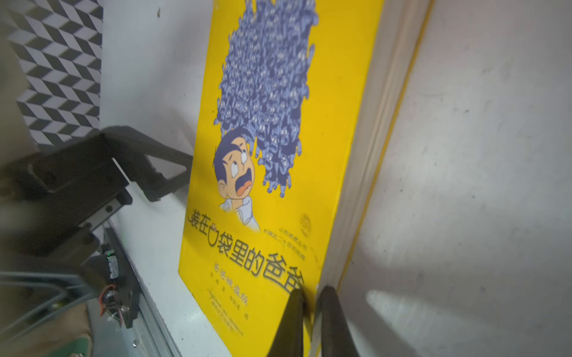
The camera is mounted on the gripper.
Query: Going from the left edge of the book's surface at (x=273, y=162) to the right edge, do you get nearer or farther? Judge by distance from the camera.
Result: nearer
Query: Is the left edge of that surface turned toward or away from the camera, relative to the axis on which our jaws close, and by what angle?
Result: 40° away from the camera
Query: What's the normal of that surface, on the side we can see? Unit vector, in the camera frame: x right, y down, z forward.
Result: [-0.68, -0.01, -0.73]
